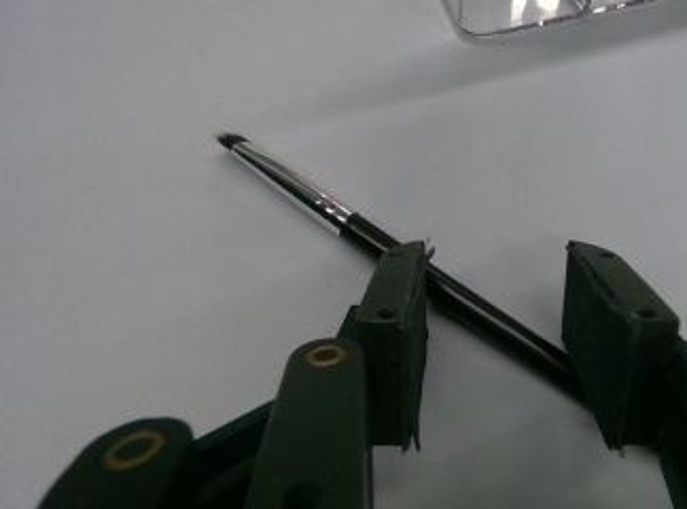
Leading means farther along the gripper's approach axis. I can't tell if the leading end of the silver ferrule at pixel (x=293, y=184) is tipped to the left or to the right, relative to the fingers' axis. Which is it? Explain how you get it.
Ends: left (x=232, y=146); right (x=348, y=219)
Axis, right to left (right, down, forward): [-0.75, -0.51, 0.43]
Fingers: [0.22, -0.30, 0.93]
Result: to the left
